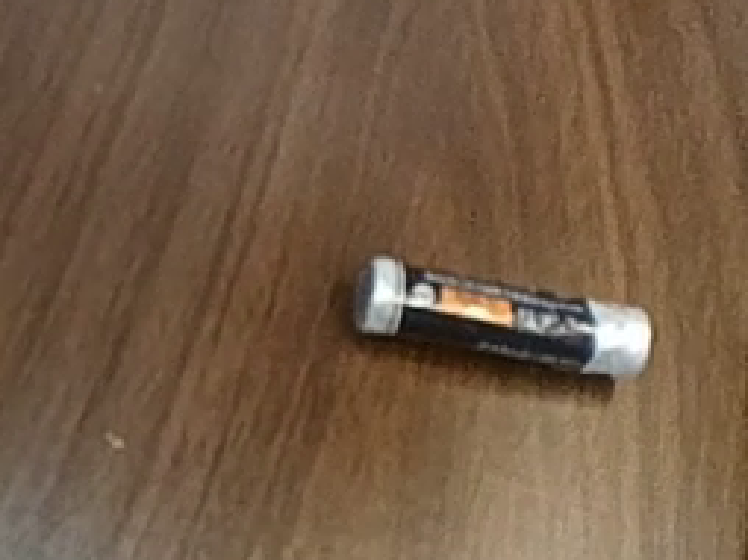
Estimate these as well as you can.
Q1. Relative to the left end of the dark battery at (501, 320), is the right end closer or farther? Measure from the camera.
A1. Farther

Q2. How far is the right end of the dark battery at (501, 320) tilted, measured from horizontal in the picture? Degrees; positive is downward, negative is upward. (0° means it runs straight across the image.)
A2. 11

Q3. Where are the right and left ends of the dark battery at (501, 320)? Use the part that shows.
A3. (648, 350) and (355, 293)

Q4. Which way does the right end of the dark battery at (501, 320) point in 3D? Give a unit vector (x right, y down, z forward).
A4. x=0.95, y=0.16, z=0.28

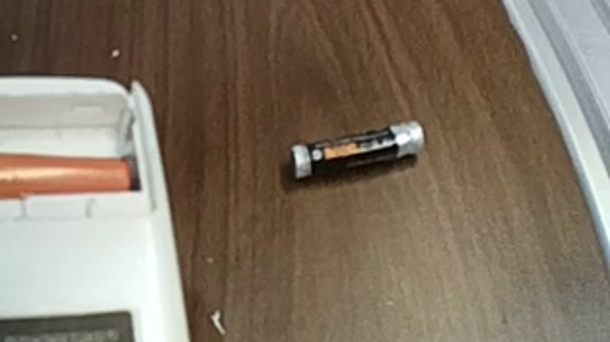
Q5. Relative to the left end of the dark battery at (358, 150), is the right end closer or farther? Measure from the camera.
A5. Farther

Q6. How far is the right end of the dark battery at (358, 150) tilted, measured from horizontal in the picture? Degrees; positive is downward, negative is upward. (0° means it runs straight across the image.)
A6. -11

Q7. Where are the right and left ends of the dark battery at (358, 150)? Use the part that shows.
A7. (423, 137) and (292, 163)

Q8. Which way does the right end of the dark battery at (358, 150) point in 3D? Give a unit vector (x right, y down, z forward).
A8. x=0.96, y=-0.16, z=0.22

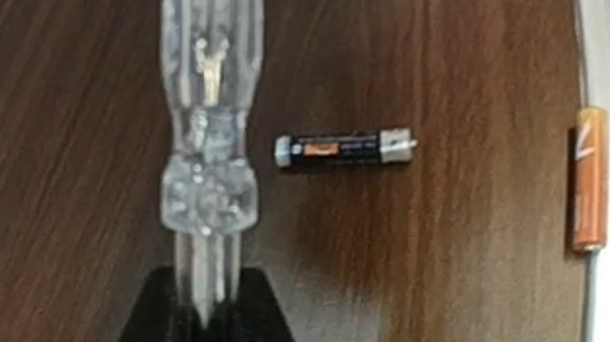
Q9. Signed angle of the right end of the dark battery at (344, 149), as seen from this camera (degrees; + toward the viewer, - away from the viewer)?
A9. 6

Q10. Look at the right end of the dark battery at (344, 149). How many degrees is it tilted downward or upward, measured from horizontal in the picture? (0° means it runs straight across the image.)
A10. Up by 4 degrees

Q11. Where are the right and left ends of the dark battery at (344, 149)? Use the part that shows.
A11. (414, 143) and (274, 154)

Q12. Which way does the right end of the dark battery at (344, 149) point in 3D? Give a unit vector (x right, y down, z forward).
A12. x=0.98, y=-0.05, z=-0.17

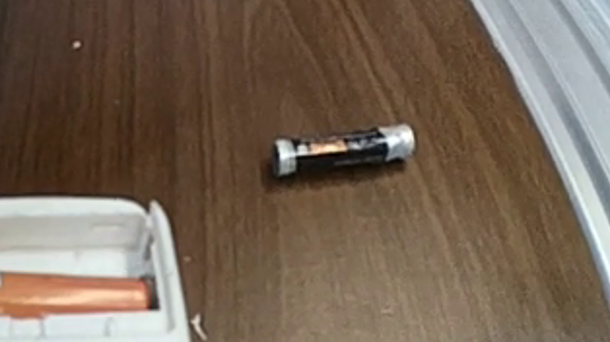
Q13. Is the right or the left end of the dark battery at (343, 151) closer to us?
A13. Left

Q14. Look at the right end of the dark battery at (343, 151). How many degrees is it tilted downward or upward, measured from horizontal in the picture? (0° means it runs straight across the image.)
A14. Up by 8 degrees

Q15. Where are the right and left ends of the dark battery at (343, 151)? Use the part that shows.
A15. (415, 141) and (271, 160)

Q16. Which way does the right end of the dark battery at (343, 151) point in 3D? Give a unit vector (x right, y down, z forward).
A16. x=0.93, y=-0.12, z=0.34

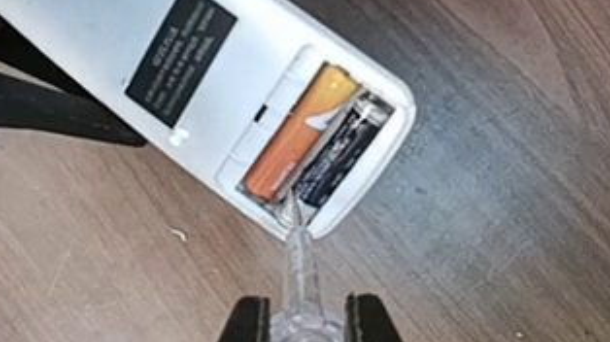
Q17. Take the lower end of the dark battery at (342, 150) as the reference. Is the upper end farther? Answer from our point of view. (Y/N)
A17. N

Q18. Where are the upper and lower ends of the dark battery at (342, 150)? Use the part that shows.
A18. (380, 98) and (303, 202)

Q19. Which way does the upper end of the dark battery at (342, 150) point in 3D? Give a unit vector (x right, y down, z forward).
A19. x=0.54, y=-0.76, z=-0.37

